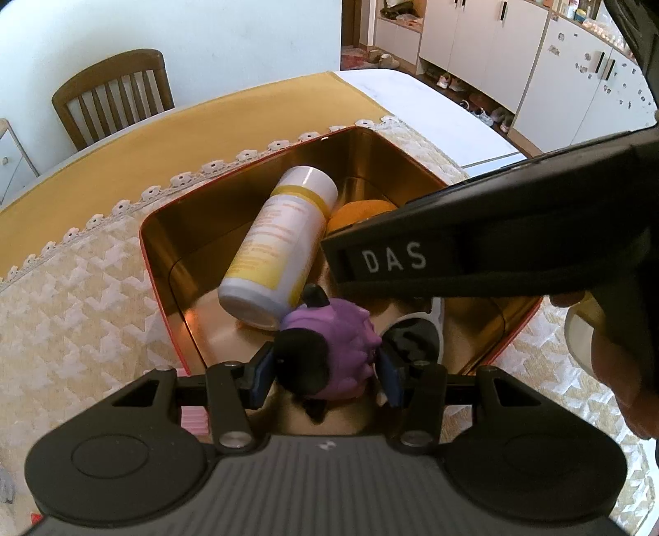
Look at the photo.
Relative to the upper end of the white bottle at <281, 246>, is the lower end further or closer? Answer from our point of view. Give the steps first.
Ends: lower <250, 325>; upper <315, 168>
Axis, upper to lower (right, down, forward): x=-0.24, y=0.82, z=-0.52
Result: closer

